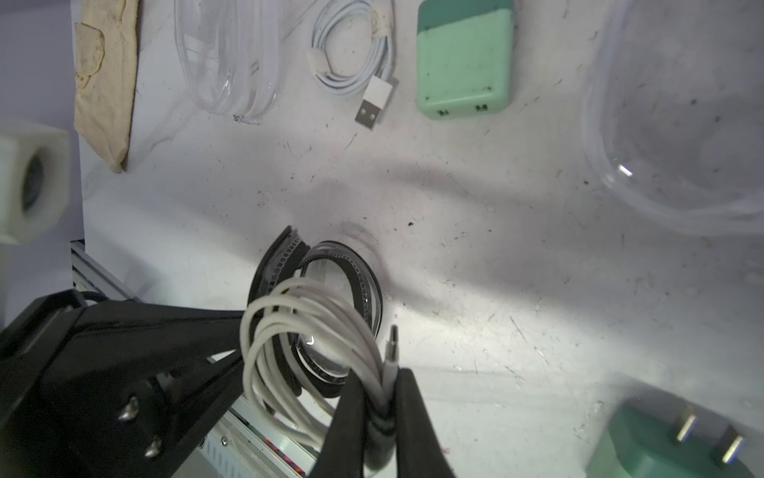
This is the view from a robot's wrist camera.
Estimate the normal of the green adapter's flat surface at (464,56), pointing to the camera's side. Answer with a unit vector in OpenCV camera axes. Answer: [-0.45, 0.16, -0.88]
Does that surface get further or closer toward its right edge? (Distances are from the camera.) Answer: Closer
